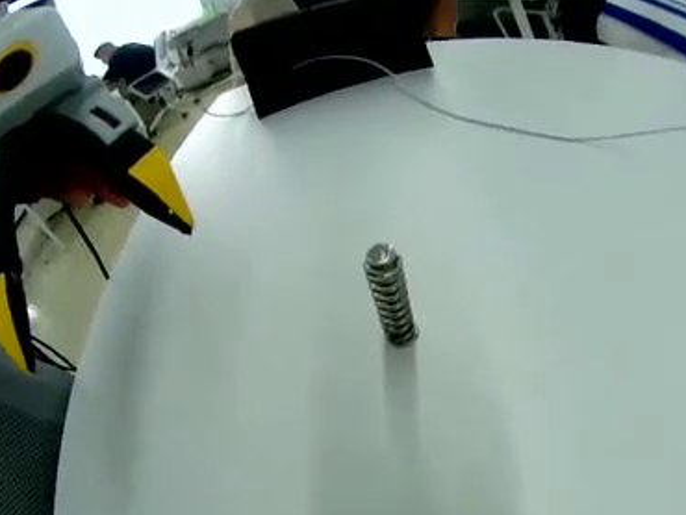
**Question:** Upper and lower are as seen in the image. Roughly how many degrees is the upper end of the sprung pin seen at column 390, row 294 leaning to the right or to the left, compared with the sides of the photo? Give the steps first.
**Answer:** Ends: upper column 376, row 243; lower column 404, row 345
Result: 15 deg to the left

